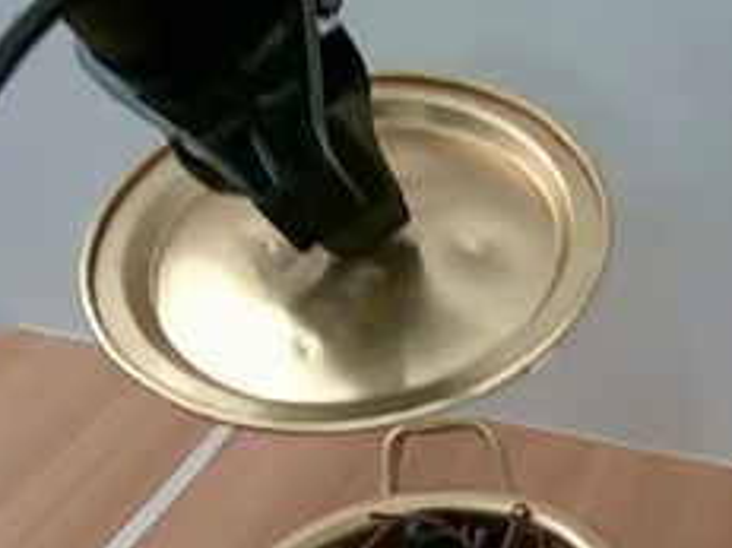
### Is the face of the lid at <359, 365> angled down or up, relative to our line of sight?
up

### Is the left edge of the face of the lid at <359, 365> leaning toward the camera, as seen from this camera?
no

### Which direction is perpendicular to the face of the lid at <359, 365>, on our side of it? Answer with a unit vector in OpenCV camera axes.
x=-0.19, y=-0.68, z=-0.71

